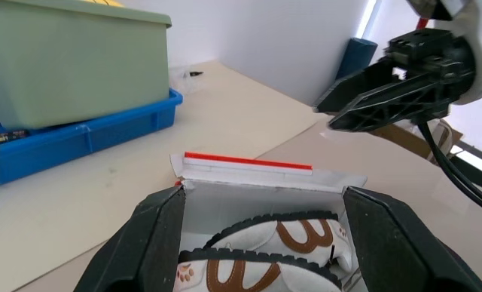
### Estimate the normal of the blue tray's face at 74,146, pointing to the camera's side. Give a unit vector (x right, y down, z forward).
[0.70, 0.59, -0.39]

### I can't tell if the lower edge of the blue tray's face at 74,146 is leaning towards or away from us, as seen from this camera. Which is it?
away from us

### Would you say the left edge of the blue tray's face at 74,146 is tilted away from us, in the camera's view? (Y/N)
N

